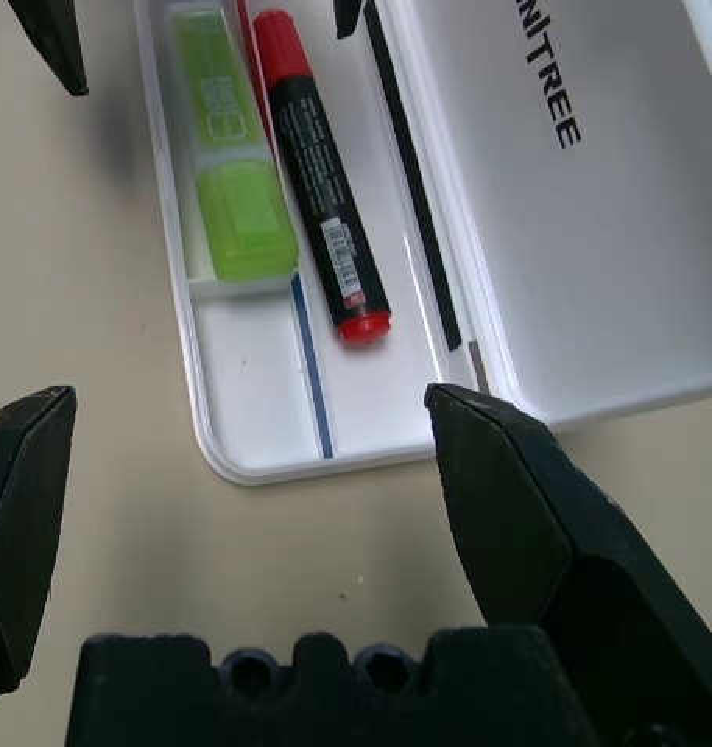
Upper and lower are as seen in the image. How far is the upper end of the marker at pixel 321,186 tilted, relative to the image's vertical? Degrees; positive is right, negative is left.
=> -18
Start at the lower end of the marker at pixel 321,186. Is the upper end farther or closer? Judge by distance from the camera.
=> Farther.
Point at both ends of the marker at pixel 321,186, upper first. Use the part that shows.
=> 265,11 and 370,344
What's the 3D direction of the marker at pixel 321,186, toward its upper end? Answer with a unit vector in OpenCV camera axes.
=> [-0.28, -0.95, 0.16]
